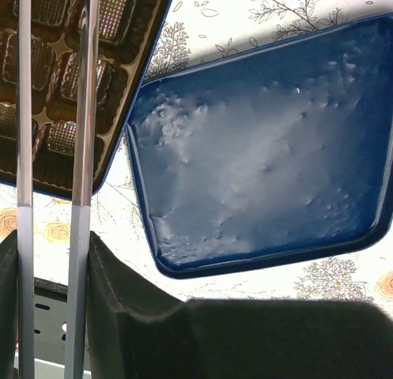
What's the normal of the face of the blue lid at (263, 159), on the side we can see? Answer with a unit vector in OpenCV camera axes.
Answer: [0.24, 0.49, -0.84]
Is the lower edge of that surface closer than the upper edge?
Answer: no
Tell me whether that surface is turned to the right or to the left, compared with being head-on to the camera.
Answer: to the right
